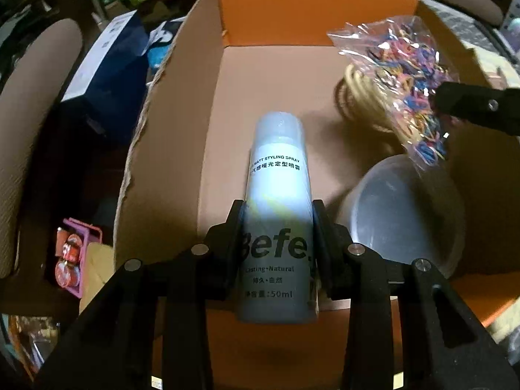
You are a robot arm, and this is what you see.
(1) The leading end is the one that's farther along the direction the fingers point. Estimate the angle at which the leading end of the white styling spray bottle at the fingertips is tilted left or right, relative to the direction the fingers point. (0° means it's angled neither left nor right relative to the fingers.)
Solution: right by 1 degree
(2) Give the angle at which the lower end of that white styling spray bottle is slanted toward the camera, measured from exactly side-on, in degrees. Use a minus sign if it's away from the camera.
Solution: 28
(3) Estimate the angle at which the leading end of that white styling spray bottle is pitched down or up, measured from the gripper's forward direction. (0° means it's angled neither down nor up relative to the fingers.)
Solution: up by 35 degrees
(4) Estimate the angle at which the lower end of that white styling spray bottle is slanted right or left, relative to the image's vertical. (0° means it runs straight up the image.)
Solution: 0 degrees
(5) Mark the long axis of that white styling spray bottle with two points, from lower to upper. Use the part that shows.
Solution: (278, 324) and (280, 112)
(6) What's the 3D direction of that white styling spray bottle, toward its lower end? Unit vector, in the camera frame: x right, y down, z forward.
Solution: x=-0.05, y=0.88, z=-0.47
